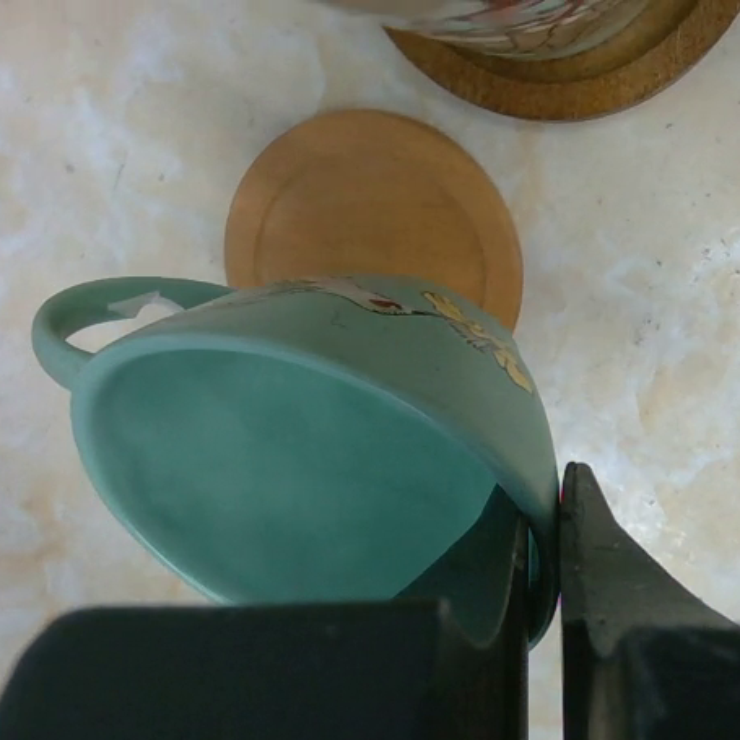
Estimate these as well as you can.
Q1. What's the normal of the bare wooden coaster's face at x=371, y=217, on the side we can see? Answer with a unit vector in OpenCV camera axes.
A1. x=-0.36, y=0.27, z=-0.89

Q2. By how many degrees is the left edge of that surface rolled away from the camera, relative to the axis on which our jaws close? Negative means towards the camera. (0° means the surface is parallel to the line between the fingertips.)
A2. 7

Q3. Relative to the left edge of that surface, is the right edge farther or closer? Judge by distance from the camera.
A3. Closer

